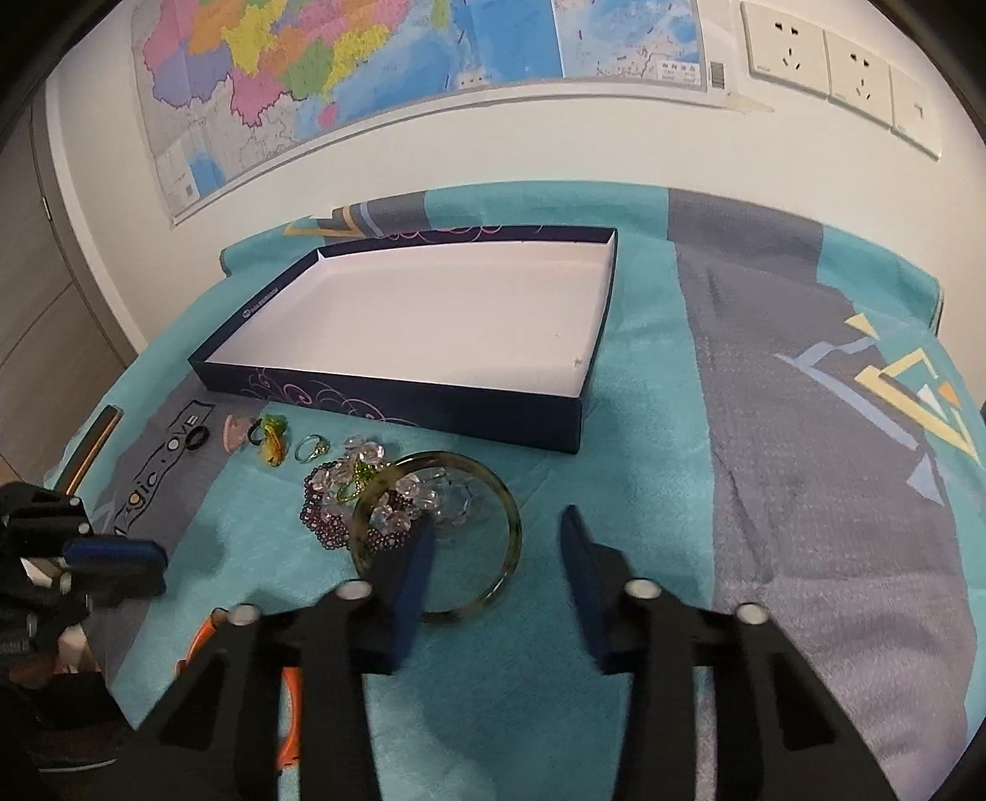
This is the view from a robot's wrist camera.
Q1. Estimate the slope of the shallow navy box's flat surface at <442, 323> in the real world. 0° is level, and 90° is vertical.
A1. 1 deg.

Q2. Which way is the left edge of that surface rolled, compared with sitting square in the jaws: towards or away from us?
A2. Away from us.

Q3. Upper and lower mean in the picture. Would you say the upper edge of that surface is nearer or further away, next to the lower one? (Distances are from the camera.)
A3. Further away.

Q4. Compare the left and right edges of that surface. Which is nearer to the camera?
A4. The right edge.

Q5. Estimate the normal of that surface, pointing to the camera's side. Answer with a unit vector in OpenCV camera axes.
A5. x=-0.16, y=-0.69, z=-0.71

